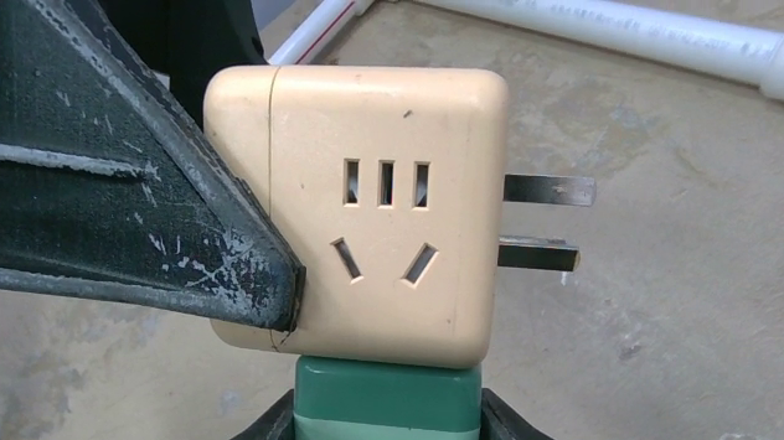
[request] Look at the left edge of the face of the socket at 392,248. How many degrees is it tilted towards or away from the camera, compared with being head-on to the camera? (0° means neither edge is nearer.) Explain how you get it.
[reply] Normal (right, down, forward): x=-0.13, y=0.02, z=-0.99
Result: away from the camera by 7 degrees
